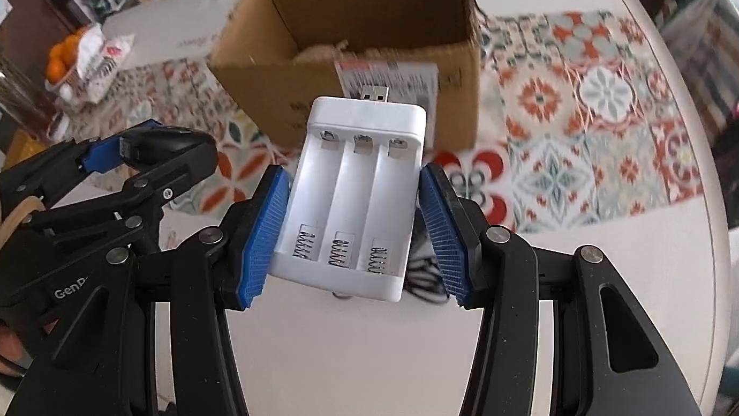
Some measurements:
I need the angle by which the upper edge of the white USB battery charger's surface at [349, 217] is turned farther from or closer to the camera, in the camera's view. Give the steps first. Normal (right, down, forward): [-0.06, -0.16, -0.98]
Result: Farther by 8 degrees.
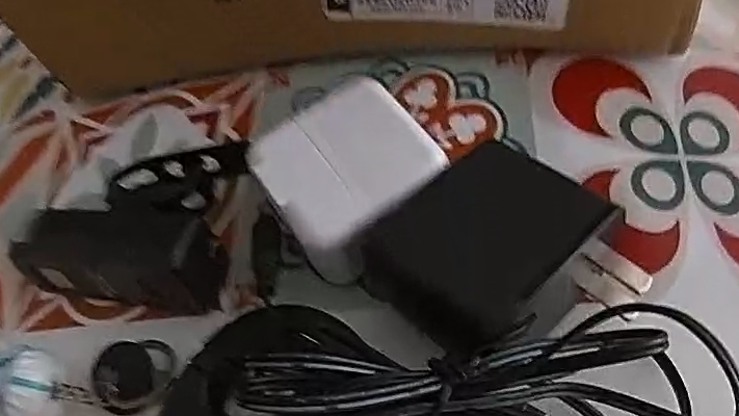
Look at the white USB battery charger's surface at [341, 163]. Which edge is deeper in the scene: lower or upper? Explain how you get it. Normal (right, down, forward): [-0.18, -0.50, -0.85]
Result: Upper.
